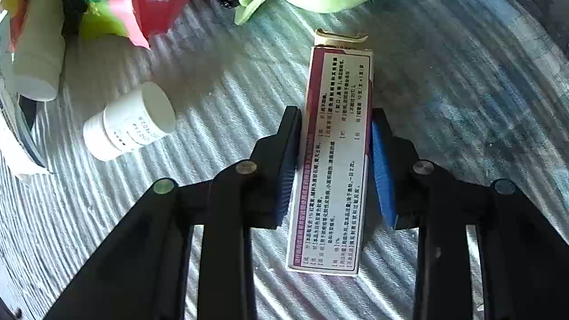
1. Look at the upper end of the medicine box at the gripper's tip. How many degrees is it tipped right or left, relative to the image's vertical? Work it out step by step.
Ends: upper 344,34; lower 323,274
Result: 5° right
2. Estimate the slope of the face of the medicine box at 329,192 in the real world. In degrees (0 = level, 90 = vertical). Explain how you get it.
Normal (right, down, forward): (-0.12, 0.00, -0.99)
Up: (-0.14, -0.09, -0.99)
Result: 5°
